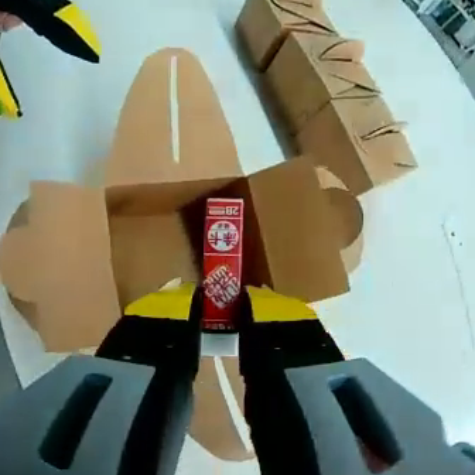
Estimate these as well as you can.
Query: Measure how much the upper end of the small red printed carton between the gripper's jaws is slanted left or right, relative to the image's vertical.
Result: Right by 3 deg.
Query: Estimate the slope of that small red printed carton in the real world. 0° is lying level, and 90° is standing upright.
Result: 4 deg.
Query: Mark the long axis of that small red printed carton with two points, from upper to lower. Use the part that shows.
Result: column 224, row 199 and column 218, row 331
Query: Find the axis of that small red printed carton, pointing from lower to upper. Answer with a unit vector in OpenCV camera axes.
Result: x=0.03, y=-0.99, z=0.15
